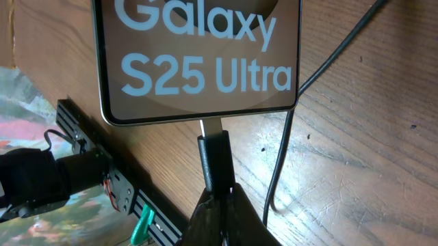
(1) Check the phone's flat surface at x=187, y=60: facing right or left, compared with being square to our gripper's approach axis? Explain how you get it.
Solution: Normal (right, down, forward): (0.47, 0.17, -0.87)
Fingers: (0.00, -0.42, 0.91)
Result: Right.
